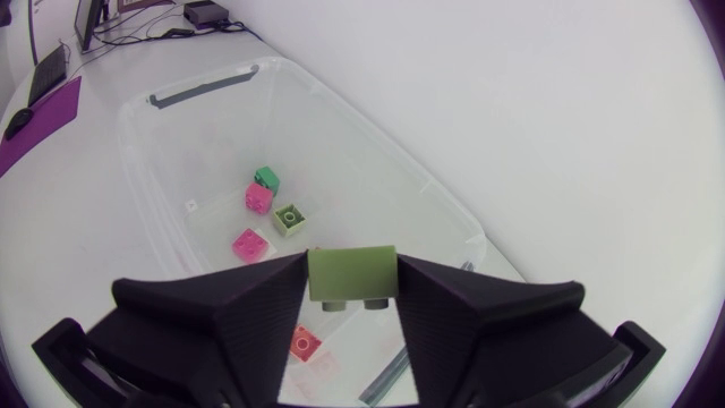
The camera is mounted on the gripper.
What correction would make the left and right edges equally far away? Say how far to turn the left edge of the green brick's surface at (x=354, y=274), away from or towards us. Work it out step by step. Normal (right, down, forward): [0.05, -0.10, -0.99]
Result: Turn it 1° away from us
